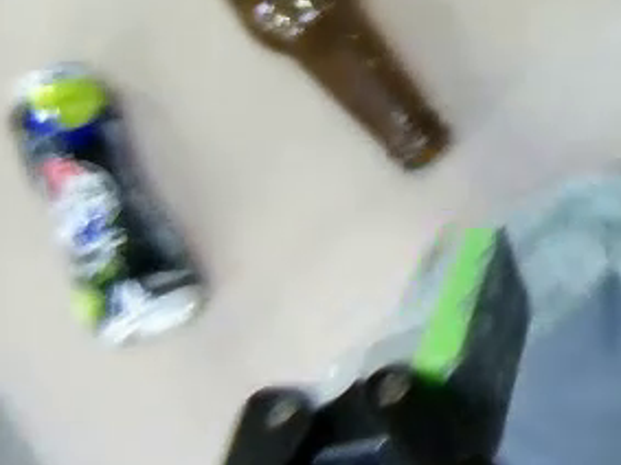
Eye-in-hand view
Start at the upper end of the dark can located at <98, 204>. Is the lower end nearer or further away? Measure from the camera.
Nearer.

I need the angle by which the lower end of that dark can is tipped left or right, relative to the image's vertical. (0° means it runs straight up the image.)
Right by 24°.

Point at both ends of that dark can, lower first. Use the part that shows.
<163, 335> and <44, 67>

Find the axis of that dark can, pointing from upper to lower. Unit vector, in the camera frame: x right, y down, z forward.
(0.50, 0.84, -0.20)

